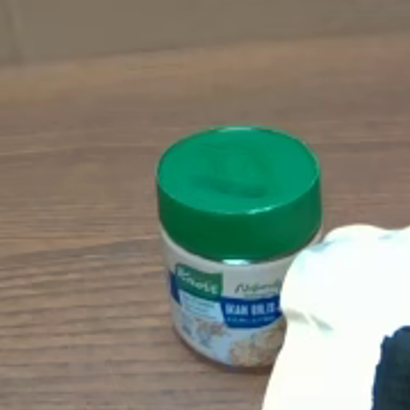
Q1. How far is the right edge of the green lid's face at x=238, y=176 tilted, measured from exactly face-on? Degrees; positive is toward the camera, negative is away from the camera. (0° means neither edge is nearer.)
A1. 2

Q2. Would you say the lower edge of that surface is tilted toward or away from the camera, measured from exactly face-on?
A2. toward

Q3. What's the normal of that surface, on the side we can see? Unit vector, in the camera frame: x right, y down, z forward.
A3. (-0.04, -0.78, -0.63)

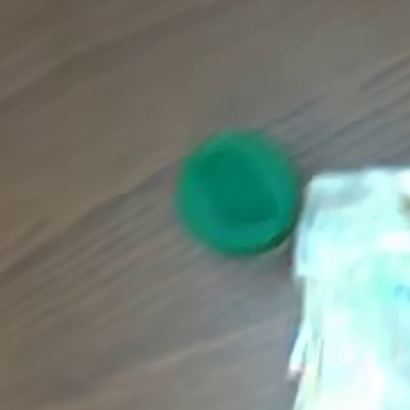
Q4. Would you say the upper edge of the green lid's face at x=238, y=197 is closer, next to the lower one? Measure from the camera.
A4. no

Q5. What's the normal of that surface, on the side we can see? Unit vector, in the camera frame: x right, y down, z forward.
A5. (-0.21, -0.17, -0.96)

